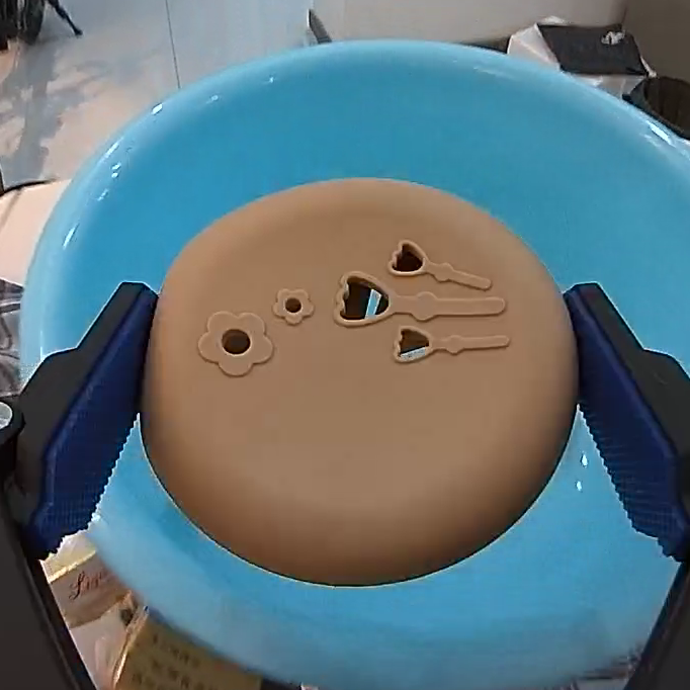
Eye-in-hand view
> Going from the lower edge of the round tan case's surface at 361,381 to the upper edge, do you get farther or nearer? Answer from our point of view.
farther
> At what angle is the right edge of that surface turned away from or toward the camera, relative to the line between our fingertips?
toward by 2 degrees
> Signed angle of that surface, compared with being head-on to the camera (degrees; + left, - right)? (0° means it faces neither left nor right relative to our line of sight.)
2
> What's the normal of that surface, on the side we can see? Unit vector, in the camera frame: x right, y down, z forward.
(-0.05, -0.44, -0.90)
